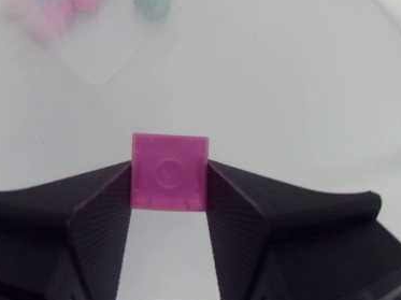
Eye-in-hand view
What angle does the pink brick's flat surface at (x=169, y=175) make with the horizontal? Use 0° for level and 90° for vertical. 16 deg
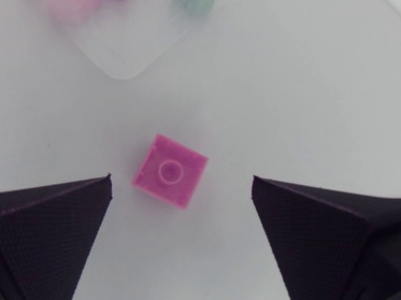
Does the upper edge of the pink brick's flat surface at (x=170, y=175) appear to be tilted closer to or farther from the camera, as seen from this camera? farther from the camera
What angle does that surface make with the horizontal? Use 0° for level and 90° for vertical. 7 deg
